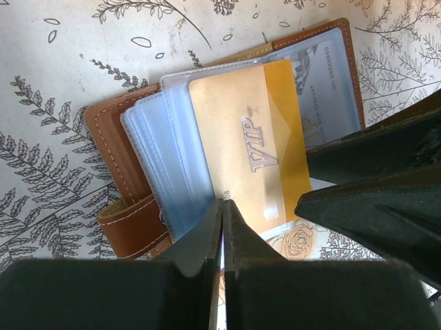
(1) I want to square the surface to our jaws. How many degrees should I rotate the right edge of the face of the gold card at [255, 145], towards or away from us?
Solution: Turn it 24 degrees towards us
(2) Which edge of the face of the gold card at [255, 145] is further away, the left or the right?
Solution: The right edge
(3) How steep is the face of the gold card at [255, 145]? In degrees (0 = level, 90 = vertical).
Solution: 7 degrees
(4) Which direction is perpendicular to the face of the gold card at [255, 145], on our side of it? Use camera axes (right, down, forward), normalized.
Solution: (0.38, 0.17, -0.91)
